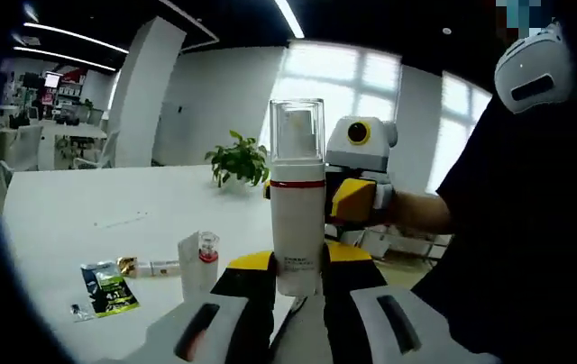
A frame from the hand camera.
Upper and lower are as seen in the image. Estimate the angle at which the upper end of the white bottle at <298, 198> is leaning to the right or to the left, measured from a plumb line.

left by 16°

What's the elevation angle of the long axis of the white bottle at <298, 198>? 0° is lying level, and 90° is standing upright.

74°

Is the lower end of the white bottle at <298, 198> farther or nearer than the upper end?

farther

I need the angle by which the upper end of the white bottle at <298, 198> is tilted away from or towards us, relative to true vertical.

away by 2°

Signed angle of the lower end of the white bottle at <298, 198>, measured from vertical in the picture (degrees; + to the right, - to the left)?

2

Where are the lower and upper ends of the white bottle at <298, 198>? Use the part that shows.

<301, 295> and <294, 100>

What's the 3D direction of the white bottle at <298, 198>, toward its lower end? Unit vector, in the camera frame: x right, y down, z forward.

x=0.04, y=0.99, z=0.13

